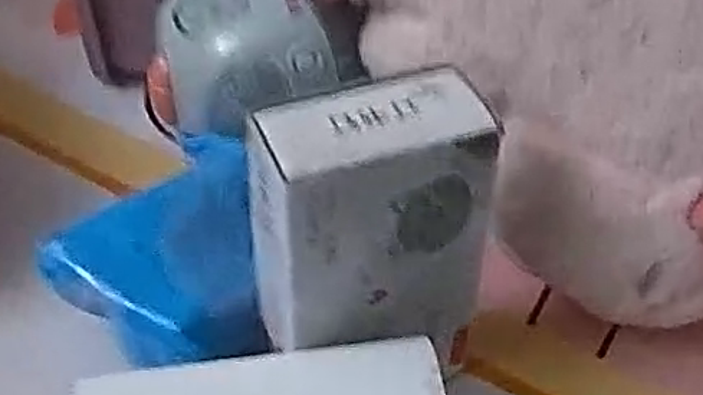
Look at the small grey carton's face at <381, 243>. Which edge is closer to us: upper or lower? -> upper
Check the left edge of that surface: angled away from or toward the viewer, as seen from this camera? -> toward
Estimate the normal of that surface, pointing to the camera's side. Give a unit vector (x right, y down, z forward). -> x=0.34, y=0.61, z=-0.71
